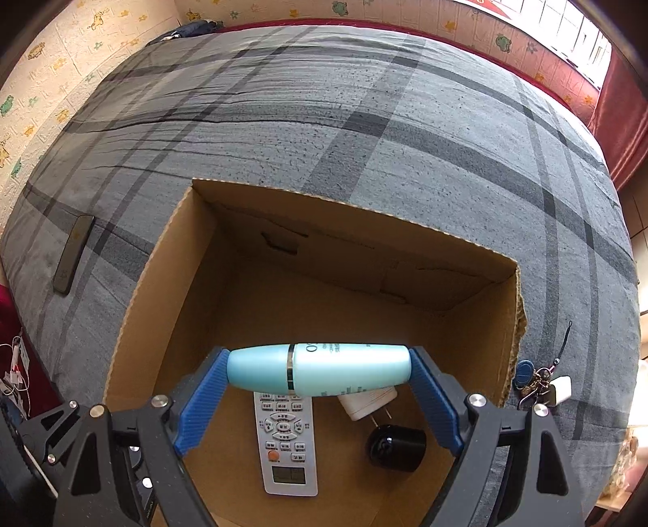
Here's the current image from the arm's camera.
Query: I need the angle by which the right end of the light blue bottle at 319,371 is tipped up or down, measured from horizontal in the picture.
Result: Up by 2 degrees
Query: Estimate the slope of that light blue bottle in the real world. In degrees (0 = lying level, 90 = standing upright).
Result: 3 degrees
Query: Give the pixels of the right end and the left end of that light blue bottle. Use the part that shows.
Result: 410,363 and 227,370
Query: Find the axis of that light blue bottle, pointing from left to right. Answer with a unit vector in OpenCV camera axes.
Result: (1.00, -0.04, 0.02)
